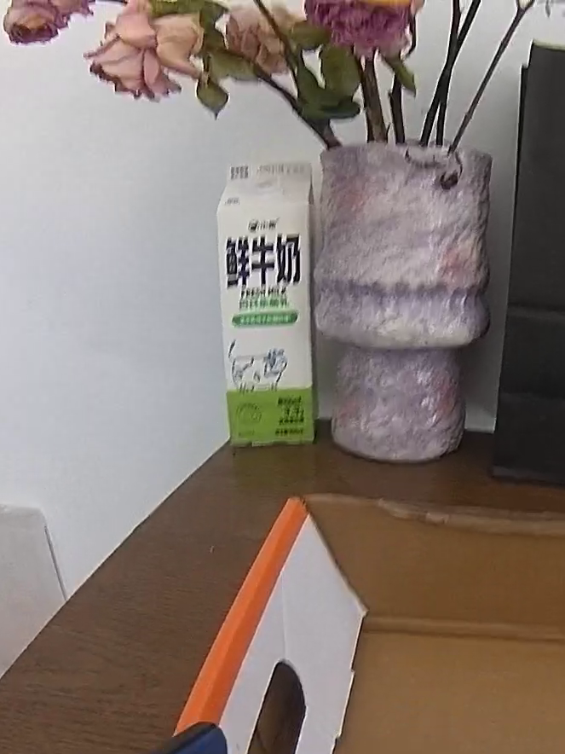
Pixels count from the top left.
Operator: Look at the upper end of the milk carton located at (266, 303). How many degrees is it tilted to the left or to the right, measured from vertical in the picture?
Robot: To the left by 4 degrees.
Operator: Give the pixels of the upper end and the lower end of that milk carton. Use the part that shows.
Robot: (260, 162) and (278, 445)
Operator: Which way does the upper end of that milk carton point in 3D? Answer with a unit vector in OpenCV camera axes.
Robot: x=-0.09, y=-0.97, z=-0.24
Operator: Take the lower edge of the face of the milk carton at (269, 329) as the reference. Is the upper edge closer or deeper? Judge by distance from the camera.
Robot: Closer.
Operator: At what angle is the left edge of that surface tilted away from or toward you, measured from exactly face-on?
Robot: Away from me by 7 degrees.
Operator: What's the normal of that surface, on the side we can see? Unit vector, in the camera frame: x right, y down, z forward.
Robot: x=-0.10, y=0.26, z=-0.96
